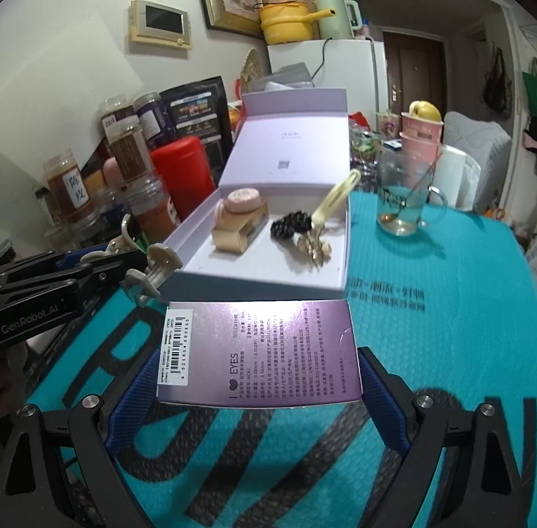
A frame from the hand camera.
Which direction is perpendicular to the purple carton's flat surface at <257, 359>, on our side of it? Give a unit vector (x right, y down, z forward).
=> [0.00, -0.59, -0.81]
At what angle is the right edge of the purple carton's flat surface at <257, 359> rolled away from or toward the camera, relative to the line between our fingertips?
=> 2° toward the camera
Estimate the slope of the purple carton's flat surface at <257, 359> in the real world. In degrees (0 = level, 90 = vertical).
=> 16°
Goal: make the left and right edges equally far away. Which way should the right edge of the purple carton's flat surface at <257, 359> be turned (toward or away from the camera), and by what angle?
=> turn it 2° away from the camera
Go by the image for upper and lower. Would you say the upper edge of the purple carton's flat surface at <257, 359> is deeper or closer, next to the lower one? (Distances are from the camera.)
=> deeper
